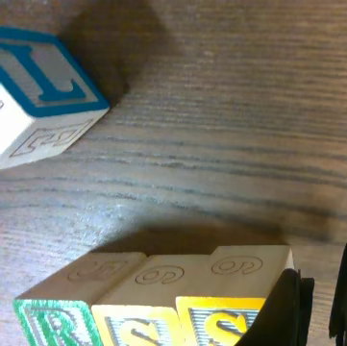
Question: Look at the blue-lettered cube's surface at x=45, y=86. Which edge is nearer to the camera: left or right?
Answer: the left edge

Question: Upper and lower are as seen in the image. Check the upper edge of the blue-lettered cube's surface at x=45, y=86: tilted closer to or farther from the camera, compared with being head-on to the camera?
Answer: farther

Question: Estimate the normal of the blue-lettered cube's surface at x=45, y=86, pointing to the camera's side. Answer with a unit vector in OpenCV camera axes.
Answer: [0.65, -0.49, -0.58]

